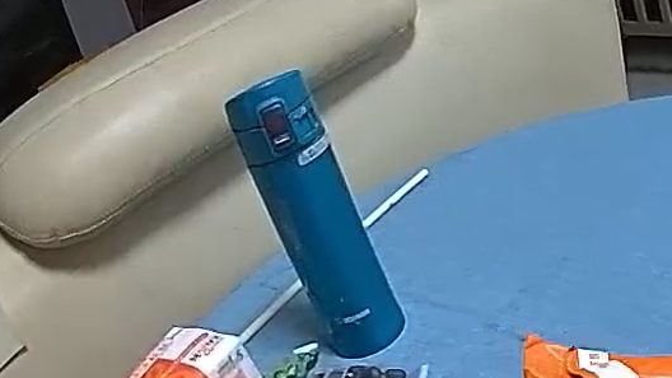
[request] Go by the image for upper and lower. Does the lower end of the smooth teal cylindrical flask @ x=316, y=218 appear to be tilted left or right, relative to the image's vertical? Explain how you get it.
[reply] Ends: lower x=378, y=353; upper x=260, y=81
Result: right
